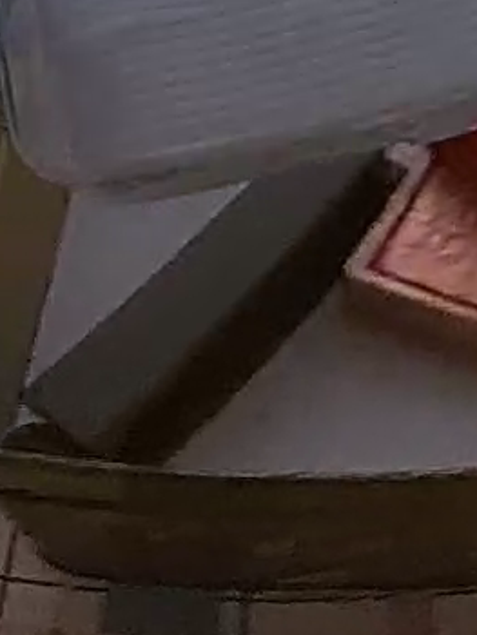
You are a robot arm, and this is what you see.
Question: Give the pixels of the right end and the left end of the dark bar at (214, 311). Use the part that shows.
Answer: (377, 150) and (44, 461)

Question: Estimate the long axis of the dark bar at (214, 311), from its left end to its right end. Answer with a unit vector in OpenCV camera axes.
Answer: (0.64, -0.68, 0.36)

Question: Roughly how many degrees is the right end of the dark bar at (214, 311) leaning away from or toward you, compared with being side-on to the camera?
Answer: Away by 21 deg.

